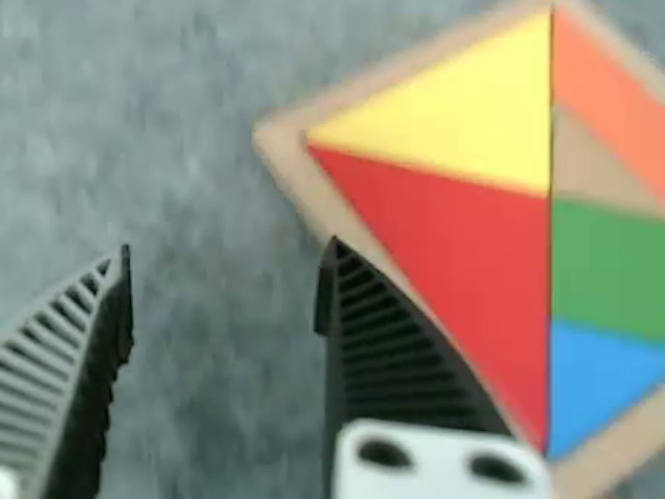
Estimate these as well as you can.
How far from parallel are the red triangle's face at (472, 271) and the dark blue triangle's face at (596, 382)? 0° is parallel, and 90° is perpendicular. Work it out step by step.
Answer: Normal (right, down, forward): (0.20, -0.24, -0.95)
Other normal: (0.23, -0.24, -0.94)
Result: 1 degree
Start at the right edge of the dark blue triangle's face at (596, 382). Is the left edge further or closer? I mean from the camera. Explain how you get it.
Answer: Normal (right, down, forward): (0.23, -0.24, -0.94)
Result: Closer
